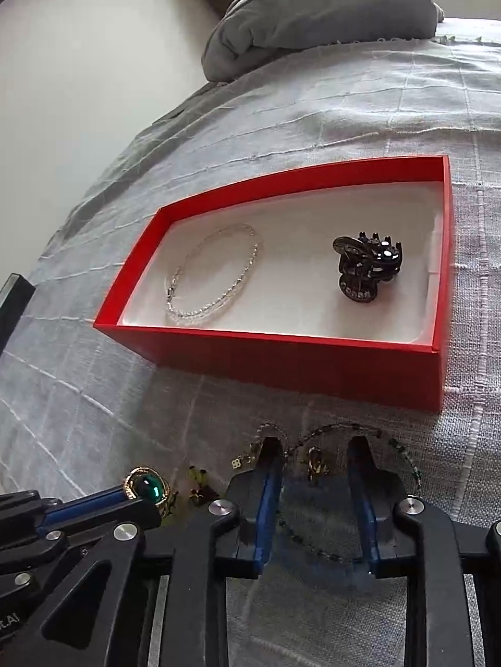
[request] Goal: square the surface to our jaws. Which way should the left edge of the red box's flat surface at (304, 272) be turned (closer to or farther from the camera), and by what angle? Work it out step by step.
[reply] Normal (right, down, forward): (-0.57, -0.36, -0.74)
Line between the fingertips: (0.98, -0.01, -0.20)
Result: turn it closer to the camera by 24°
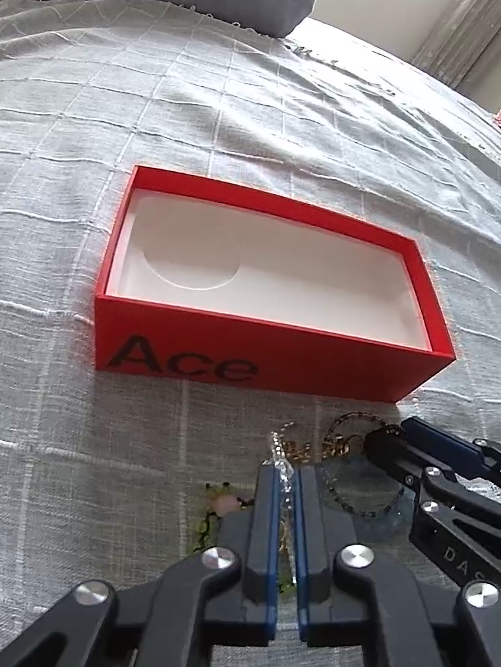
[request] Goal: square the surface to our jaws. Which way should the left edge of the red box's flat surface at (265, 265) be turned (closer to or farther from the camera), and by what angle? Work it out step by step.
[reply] Normal (right, down, forward): (0.31, -0.44, -0.84)
Line between the fingertips: (1.00, 0.00, -0.07)
Result: turn it farther from the camera by 22°
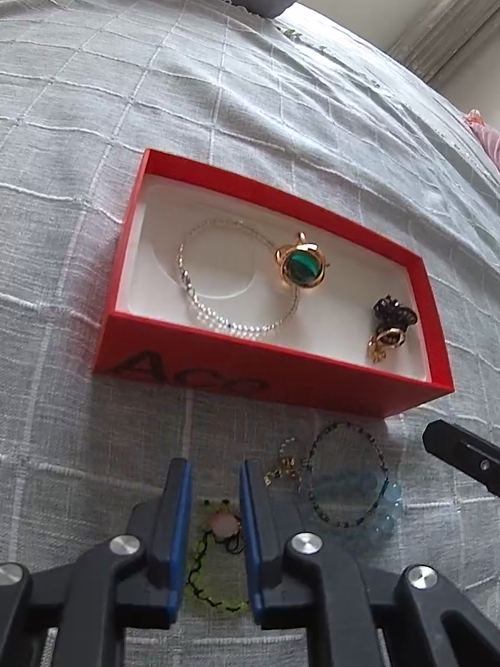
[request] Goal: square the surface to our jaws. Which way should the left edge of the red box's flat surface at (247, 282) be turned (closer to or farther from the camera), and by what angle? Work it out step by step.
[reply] Normal (right, down, forward): (0.45, -0.31, -0.84)
Line between the fingertips: (0.99, 0.01, 0.10)
Result: turn it farther from the camera by 21°
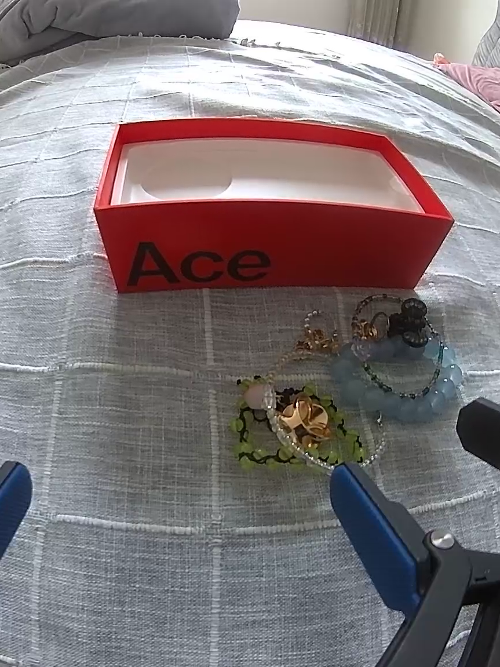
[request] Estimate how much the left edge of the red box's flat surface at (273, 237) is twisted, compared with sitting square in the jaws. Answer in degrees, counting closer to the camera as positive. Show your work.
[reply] Normal (right, down, forward): (0.12, 0.84, -0.54)
Line between the fingertips: (0.98, 0.02, 0.21)
Result: 1
